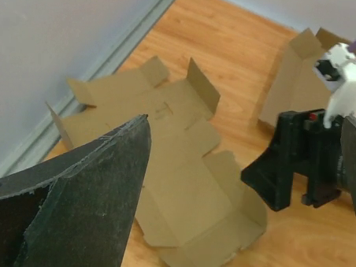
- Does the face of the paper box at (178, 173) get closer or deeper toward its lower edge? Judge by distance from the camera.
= closer
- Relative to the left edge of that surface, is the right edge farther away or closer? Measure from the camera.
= farther away
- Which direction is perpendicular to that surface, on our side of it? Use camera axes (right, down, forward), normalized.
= [0.15, -0.55, -0.82]
